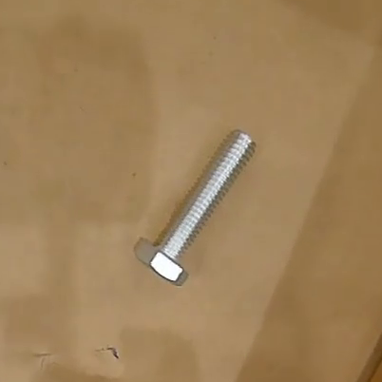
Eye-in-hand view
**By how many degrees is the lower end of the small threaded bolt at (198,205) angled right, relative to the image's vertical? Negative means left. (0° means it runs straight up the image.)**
-34

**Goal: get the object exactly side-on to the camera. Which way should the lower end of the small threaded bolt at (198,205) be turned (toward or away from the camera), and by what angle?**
turn it 8 degrees away from the camera

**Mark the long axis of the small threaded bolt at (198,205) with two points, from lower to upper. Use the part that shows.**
(153,271) and (247,133)

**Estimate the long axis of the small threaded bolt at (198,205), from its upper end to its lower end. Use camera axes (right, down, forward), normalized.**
(-0.59, 0.79, -0.15)

